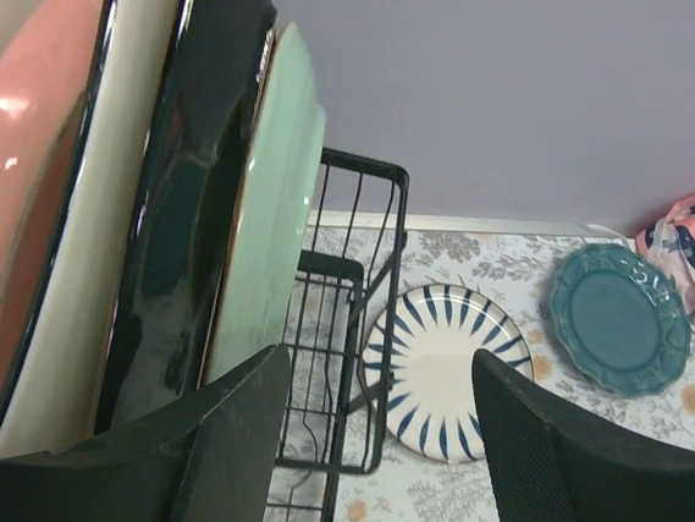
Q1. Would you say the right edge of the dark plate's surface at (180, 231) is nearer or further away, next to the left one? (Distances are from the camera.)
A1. Further away.

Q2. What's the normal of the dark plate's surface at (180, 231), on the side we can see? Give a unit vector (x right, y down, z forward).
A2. [0.84, 0.13, -0.52]

